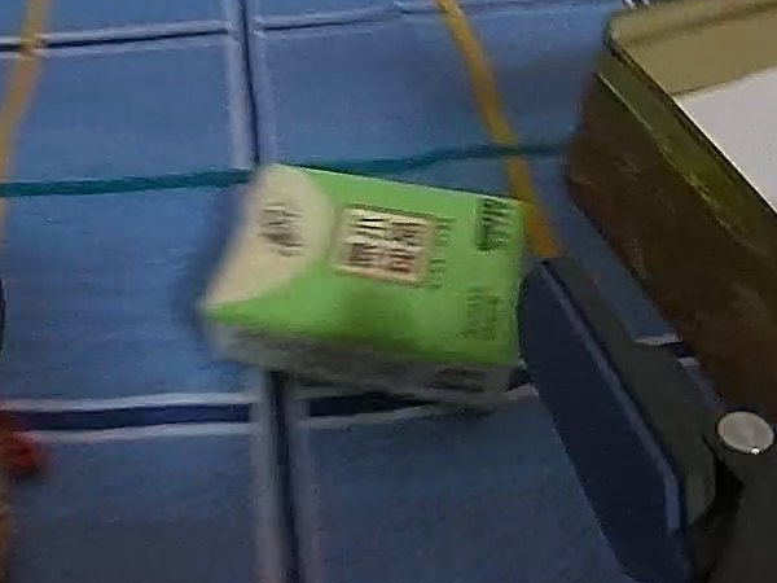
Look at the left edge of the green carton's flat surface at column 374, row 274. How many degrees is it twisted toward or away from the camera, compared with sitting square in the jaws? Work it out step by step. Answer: Normal (right, down, forward): (0.08, -0.54, -0.84)
Line between the fingertips: (0.98, -0.02, 0.18)
Result: away by 3 deg
